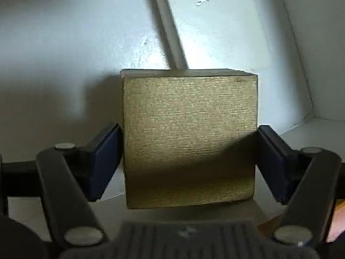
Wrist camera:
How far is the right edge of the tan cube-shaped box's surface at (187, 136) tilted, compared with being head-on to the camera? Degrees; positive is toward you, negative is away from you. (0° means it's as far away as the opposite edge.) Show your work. Normal (right, down, forward): [0.12, 0.21, -0.97]
Result: -10
